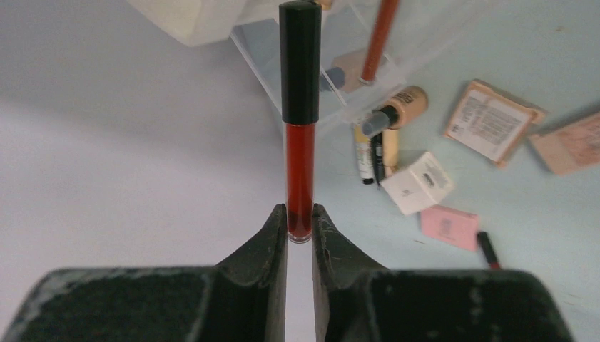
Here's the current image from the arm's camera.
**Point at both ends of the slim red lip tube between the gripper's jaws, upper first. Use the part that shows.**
(x=300, y=1) and (x=301, y=242)

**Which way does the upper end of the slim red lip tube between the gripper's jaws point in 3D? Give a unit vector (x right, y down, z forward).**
(-0.01, -0.81, -0.59)

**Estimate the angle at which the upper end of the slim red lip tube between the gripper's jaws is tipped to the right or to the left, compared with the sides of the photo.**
0°

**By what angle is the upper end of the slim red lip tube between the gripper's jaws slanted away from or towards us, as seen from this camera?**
towards by 32°

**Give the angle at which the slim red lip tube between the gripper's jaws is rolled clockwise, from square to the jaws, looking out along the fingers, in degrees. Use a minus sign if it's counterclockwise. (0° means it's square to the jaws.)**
0

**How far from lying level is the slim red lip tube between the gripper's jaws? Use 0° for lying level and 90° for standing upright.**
3°

